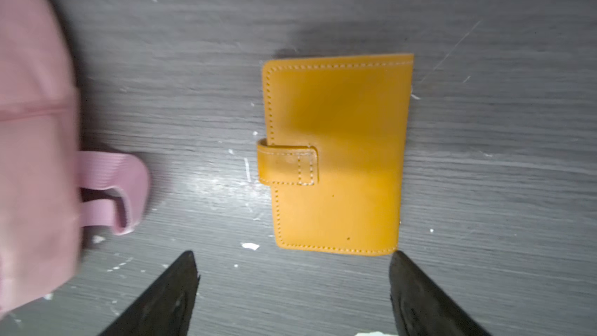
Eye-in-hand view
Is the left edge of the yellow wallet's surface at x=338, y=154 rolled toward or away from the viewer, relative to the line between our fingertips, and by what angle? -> 9° away
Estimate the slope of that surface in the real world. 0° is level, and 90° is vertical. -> 1°
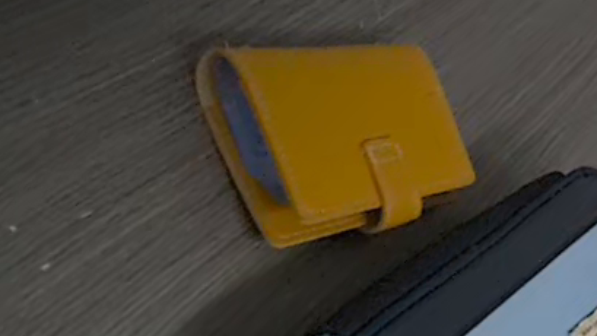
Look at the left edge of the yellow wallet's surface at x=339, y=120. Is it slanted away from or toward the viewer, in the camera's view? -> Toward
